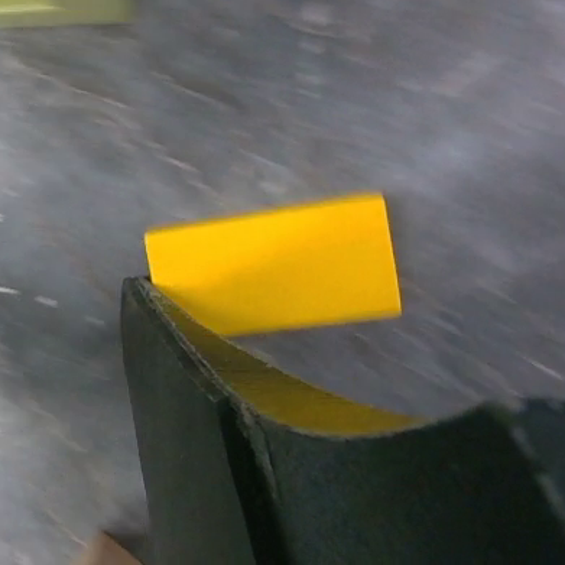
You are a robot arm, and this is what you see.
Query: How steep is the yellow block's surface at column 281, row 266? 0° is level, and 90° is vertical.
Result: 3°
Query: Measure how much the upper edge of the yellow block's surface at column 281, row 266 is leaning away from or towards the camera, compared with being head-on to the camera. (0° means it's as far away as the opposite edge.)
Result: 7° towards
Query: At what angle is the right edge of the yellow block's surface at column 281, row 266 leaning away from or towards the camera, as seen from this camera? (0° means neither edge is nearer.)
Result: 6° away
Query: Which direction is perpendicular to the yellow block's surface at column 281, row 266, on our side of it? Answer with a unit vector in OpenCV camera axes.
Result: (0.10, 0.15, -0.98)
